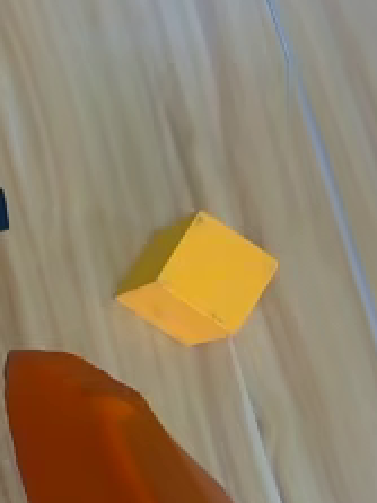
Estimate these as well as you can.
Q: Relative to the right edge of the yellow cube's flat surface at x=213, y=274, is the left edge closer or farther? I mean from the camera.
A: closer
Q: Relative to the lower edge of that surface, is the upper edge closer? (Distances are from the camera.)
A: no
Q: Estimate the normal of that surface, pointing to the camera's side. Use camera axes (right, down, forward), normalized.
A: x=0.47, y=-0.20, z=-0.86
